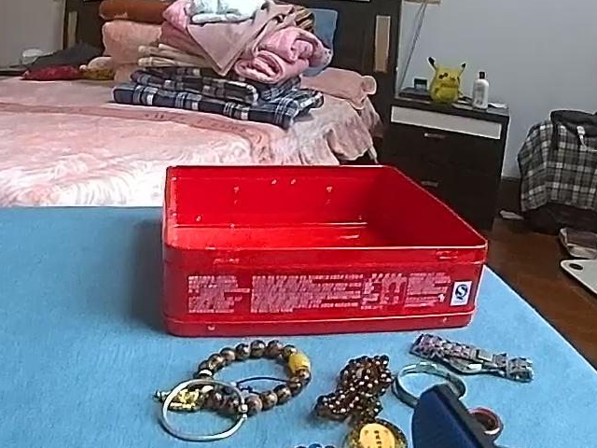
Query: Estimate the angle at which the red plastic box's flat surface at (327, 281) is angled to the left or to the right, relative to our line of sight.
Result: 16 deg right
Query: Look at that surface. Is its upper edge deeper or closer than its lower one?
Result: Closer
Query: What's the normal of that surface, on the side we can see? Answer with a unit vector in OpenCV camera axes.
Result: (0.21, 0.33, -0.92)
